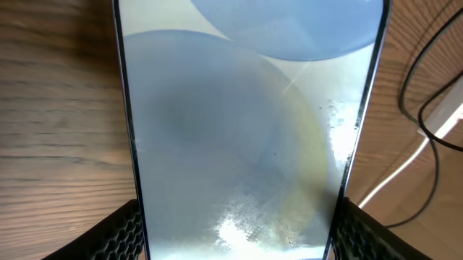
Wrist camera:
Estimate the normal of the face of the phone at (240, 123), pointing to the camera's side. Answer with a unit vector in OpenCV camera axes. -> [0.02, 0.38, -0.92]
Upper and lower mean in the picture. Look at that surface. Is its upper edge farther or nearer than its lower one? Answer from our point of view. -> nearer
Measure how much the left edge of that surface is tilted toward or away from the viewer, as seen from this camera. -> toward the viewer by 3°
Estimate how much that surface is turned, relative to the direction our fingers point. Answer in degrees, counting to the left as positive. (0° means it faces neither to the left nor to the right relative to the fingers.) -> -1
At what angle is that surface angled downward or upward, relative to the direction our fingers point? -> upward by 4°
